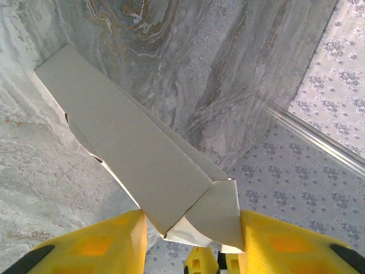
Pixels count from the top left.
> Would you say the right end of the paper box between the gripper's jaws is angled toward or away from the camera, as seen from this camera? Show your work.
Ends: right column 242, row 249; left column 47, row 60
Axis, left to right (right, down, forward): x=0.71, y=0.59, z=-0.39
Result: Toward.
